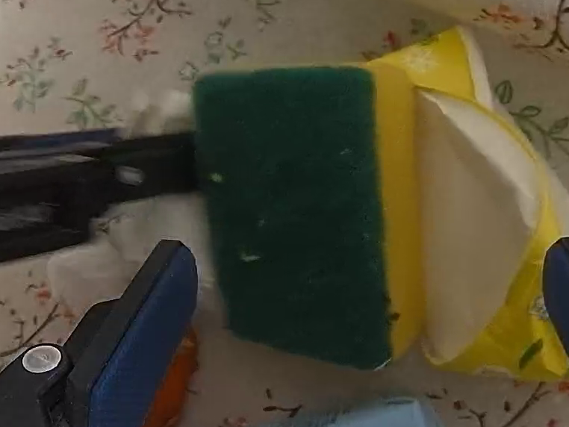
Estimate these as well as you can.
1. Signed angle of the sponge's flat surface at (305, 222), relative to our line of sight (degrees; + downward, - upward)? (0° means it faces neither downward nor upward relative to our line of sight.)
19
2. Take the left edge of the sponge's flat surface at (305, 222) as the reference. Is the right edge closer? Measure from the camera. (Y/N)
Y
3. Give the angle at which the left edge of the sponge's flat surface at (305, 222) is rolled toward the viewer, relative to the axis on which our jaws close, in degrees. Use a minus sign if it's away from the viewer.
-19
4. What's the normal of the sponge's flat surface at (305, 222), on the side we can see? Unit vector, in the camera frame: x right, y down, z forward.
x=-0.50, y=0.27, z=-0.82
